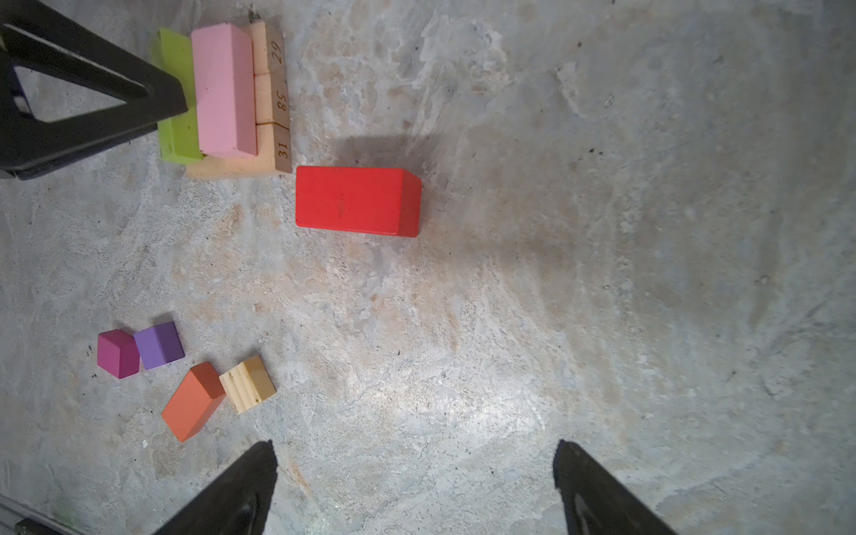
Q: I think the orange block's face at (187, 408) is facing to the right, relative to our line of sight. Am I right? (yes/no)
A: No
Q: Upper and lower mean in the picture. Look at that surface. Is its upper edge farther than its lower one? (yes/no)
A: No
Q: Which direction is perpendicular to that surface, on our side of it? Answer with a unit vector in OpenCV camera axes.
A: [-0.27, 0.12, -0.95]
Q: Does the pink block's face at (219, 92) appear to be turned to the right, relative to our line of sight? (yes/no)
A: No
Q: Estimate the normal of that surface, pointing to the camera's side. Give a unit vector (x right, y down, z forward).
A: [-0.26, 0.08, -0.96]
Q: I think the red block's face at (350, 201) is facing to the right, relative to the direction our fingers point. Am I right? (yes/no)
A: No
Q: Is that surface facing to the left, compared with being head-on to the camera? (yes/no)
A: Yes
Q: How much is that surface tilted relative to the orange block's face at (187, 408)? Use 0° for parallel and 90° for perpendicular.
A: 2 degrees
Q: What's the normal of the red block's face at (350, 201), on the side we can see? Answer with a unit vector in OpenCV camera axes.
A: [-0.28, 0.09, -0.96]
